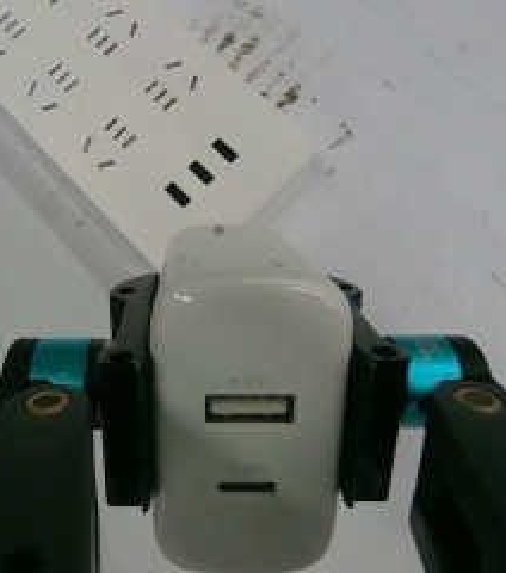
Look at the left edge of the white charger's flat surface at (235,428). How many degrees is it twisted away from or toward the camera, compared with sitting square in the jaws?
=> 2° away.
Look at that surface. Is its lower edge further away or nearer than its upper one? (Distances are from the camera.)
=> Further away.
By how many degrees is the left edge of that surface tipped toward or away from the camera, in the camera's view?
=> 5° toward.
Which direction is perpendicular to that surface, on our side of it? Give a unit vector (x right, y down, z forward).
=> (0.12, 0.24, -0.96)
